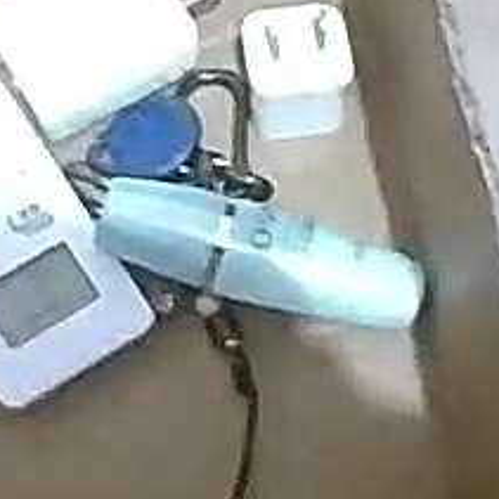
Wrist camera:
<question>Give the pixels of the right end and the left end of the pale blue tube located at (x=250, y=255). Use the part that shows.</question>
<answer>(x=424, y=303) and (x=77, y=204)</answer>
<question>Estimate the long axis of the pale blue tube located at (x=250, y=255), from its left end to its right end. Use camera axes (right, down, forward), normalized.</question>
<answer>[0.96, 0.28, 0.06]</answer>
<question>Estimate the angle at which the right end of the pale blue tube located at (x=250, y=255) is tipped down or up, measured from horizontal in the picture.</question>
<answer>Down by 16 degrees.</answer>
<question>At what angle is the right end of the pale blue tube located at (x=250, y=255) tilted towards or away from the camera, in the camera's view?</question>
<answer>Away by 4 degrees.</answer>
